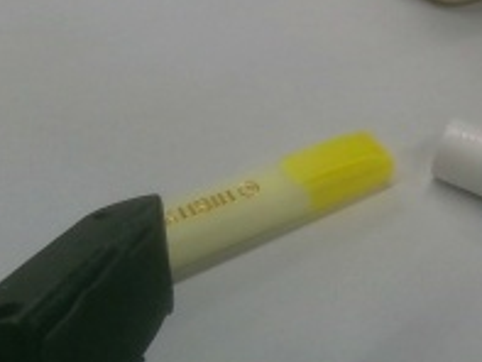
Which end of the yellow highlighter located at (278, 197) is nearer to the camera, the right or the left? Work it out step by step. Ends: right (388, 151); left (161, 246)
Axis, left to right (right, down, forward): [0.90, -0.36, 0.24]
Result: the left end
